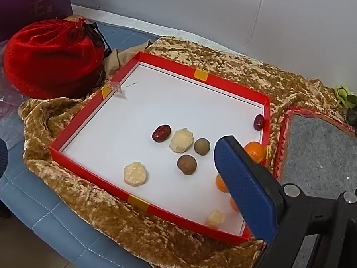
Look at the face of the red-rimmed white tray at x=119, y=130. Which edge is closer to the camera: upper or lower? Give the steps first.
Normal (right, down, forward): [0.21, -0.62, -0.76]
Result: the lower edge
